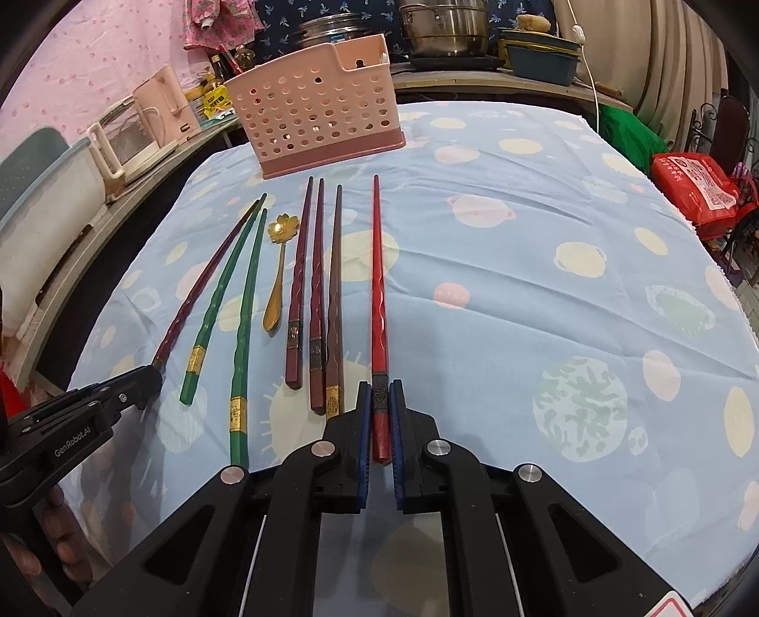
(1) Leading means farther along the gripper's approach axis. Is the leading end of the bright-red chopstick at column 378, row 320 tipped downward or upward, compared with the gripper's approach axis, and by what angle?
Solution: 35° upward.
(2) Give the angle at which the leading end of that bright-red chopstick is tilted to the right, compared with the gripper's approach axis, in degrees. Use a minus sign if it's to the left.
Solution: -2
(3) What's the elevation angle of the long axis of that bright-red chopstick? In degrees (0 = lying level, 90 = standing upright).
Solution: 3°.
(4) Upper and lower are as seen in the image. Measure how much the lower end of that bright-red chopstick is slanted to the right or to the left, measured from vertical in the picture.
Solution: 1° to the right.
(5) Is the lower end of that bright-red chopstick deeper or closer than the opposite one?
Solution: Closer.
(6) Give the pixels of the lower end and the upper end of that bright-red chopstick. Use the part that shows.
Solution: column 382, row 464 and column 375, row 175
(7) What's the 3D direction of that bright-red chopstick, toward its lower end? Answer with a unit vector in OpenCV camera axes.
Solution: x=0.02, y=0.75, z=-0.67
